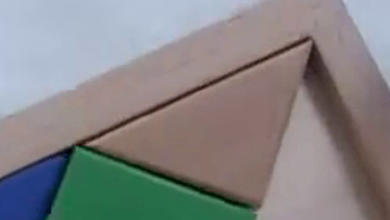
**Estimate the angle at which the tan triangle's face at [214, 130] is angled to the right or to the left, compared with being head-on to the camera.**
6 degrees to the right

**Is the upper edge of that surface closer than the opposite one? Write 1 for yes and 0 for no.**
0

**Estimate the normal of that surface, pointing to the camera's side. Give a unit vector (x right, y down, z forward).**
[0.07, -0.27, -0.96]

